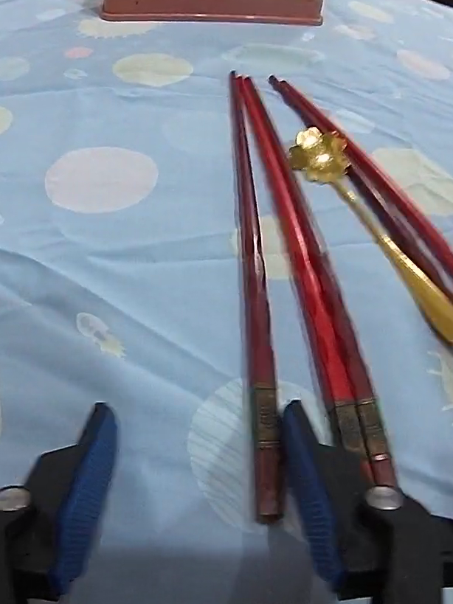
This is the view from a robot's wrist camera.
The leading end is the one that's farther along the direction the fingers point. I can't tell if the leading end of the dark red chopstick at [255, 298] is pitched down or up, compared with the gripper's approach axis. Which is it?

Up.

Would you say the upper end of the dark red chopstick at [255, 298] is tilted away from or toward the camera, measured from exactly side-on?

Away.

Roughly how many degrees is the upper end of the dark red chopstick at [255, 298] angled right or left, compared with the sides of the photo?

Left by 5 degrees.

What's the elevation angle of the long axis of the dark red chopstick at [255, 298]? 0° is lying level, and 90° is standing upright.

1 degree.

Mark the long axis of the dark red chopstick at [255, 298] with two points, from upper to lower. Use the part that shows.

[231, 73] and [269, 523]

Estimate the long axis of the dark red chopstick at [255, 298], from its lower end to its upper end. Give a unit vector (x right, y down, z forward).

x=-0.03, y=-0.82, z=0.58

